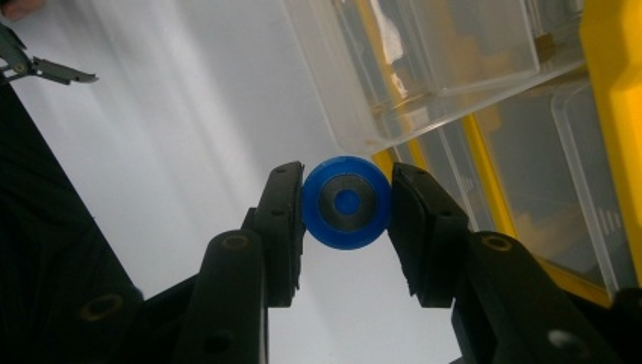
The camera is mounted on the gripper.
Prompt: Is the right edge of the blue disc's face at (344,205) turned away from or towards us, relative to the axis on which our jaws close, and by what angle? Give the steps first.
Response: Normal (right, down, forward): [0.00, 0.07, -1.00]
Line between the fingertips: [1.00, 0.01, 0.01]
Result: 0 deg

